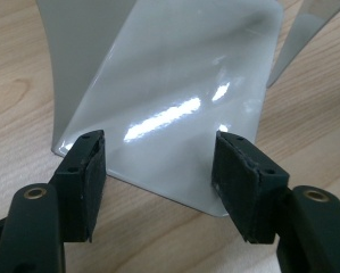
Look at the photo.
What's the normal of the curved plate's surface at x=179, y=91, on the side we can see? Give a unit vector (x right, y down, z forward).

[0.15, -0.37, -0.92]

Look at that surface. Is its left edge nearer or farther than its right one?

nearer

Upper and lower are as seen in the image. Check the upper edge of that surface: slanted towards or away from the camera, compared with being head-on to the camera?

away

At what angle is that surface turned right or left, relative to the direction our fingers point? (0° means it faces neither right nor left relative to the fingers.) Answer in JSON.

{"direction": "right", "degrees": 2}

